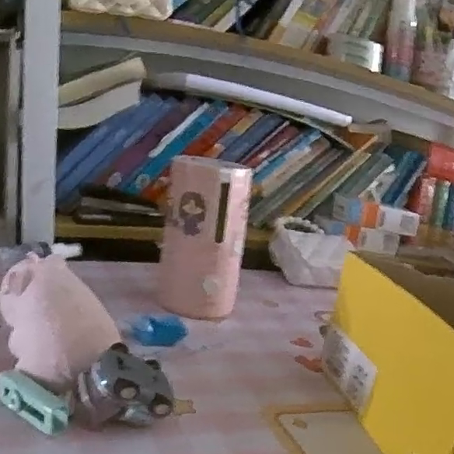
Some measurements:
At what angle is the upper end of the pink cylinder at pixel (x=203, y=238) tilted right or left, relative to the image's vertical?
8° right.

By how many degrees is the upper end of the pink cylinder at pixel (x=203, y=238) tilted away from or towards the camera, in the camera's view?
13° towards the camera.

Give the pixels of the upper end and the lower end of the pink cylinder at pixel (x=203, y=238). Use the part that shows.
(x=213, y=159) and (x=192, y=318)

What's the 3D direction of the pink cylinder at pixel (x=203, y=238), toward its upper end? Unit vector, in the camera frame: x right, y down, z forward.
[0.16, -0.97, -0.19]

